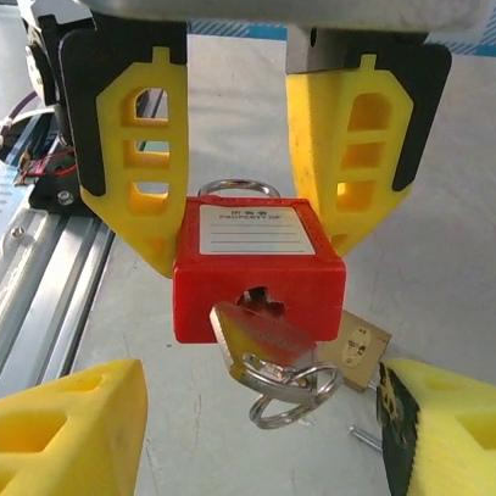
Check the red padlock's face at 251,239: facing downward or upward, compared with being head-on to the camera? Up
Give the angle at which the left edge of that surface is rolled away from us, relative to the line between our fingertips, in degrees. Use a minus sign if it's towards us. -3
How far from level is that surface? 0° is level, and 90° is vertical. 24 degrees
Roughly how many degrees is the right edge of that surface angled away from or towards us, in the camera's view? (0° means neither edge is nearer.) 5 degrees away
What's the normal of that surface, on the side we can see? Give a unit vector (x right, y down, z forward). x=0.04, y=-0.88, z=-0.47
